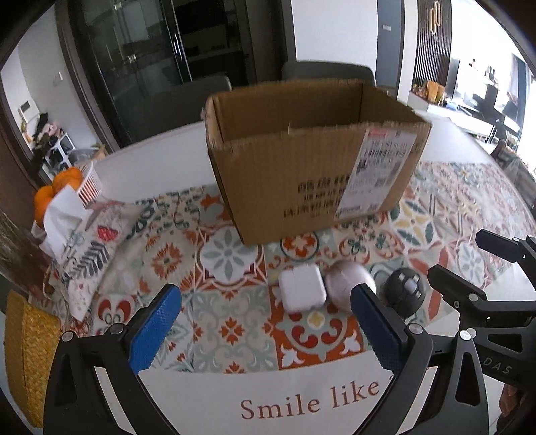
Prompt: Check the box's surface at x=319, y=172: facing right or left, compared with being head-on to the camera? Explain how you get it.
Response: Normal (right, down, forward): [0.21, 0.77, -0.60]
Result: right

